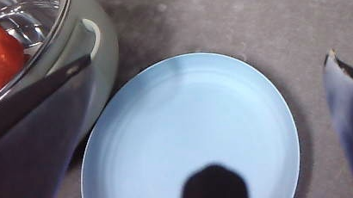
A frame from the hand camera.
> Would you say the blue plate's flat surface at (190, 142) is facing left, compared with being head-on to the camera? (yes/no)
Yes
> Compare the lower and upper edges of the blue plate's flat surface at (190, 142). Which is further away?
The upper edge
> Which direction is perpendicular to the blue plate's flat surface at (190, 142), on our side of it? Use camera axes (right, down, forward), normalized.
x=-0.27, y=-0.42, z=-0.86
